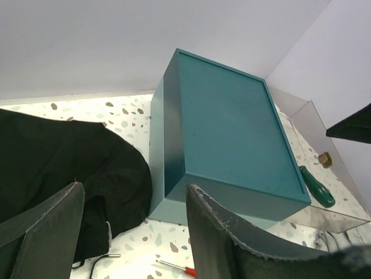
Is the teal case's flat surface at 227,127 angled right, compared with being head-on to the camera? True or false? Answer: true
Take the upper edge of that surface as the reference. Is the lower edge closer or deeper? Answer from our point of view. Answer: closer
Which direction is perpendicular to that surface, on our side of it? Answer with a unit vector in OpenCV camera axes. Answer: (0.44, -0.60, -0.67)
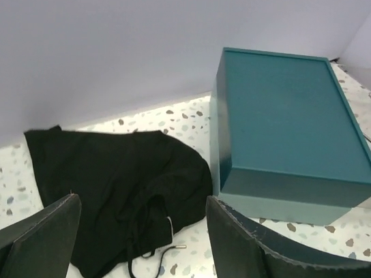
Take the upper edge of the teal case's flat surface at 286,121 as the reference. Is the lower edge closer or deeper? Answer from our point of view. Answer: closer
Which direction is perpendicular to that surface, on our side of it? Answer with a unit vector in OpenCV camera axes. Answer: (0.12, -0.64, -0.76)
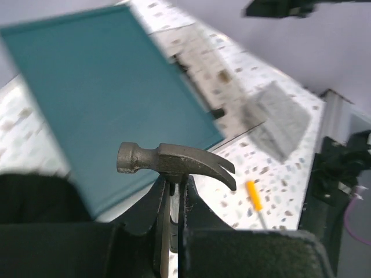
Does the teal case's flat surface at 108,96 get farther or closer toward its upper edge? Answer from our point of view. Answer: farther
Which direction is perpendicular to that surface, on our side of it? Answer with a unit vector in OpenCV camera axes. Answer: (0.27, -0.38, -0.88)
